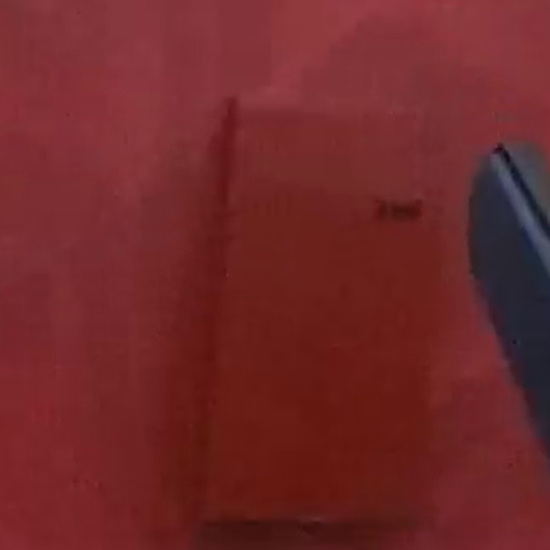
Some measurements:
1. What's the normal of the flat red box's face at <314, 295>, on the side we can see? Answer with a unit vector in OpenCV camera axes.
(0.12, -0.09, -0.99)
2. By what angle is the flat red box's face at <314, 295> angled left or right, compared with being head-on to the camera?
9 degrees right
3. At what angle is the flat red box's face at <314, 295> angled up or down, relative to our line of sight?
4 degrees up
